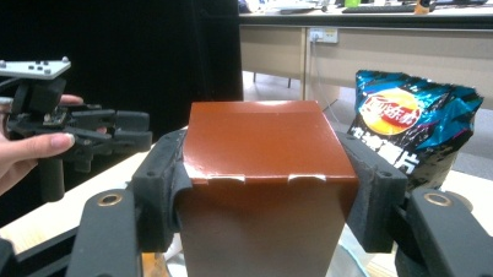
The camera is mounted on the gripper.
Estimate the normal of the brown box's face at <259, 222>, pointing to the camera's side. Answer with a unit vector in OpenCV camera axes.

[0.08, 0.52, -0.85]

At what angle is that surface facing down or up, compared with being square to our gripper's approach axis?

12 degrees down

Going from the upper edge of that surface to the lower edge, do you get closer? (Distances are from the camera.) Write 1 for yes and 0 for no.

0

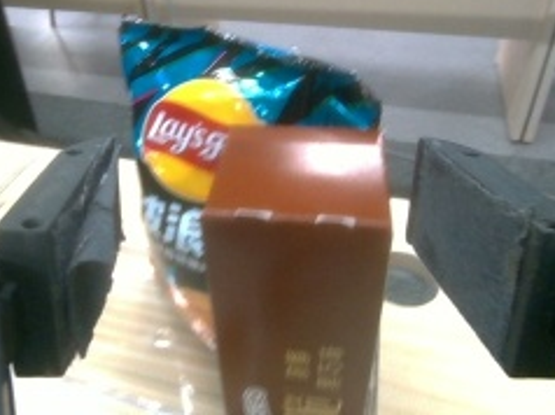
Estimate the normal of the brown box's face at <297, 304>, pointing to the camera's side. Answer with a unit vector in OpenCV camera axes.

[-0.10, 0.67, -0.74]

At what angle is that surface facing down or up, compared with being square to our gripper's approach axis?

17 degrees down

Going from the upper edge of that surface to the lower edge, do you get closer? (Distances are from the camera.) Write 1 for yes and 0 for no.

0

